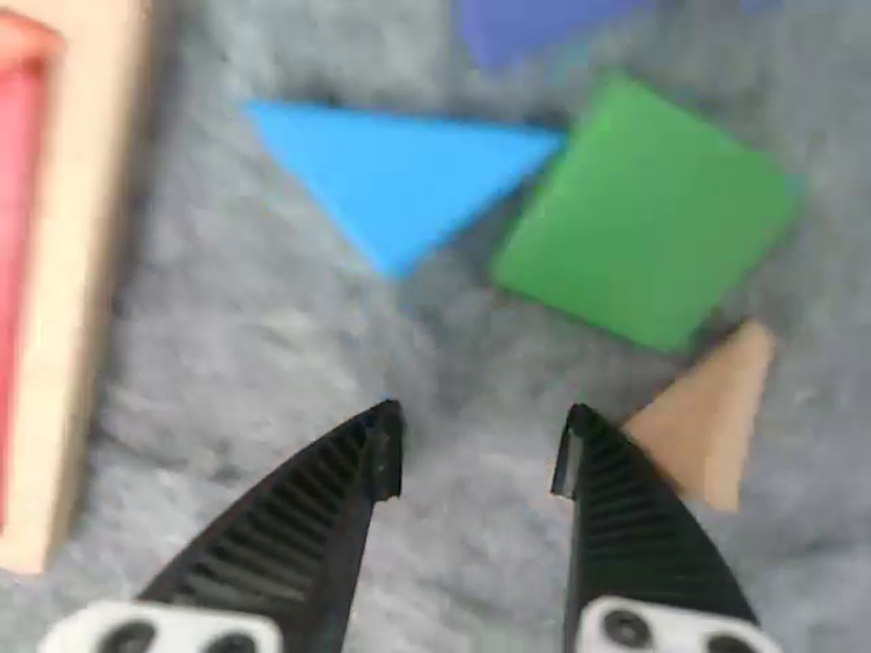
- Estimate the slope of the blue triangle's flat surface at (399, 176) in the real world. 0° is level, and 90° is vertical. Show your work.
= Normal (right, down, forward): (0.02, 0.34, -0.94)
Up: (-0.05, 0.43, -0.90)
Result: 7°
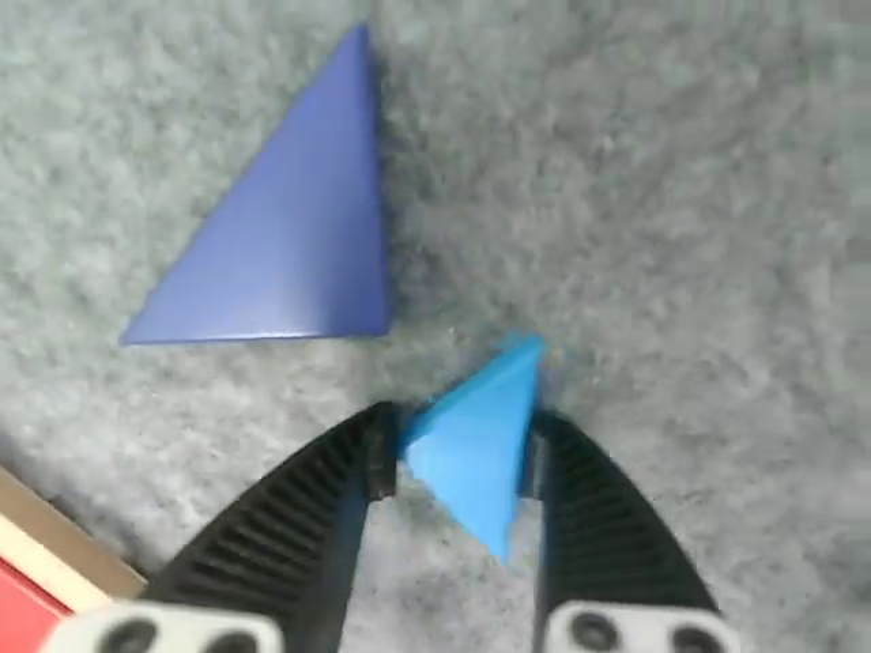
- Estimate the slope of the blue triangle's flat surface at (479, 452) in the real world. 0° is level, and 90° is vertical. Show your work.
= Normal (right, down, forward): (-0.08, 0.28, -0.96)
Up: (-0.11, 0.35, -0.93)
Result: 4°
